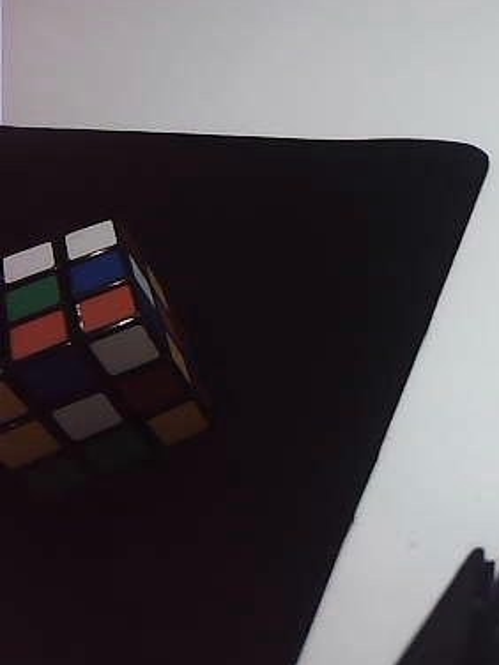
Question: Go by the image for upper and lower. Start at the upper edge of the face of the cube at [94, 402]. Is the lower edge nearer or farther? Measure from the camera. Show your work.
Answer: Normal (right, down, forward): [0.24, 0.62, -0.75]
Result: farther

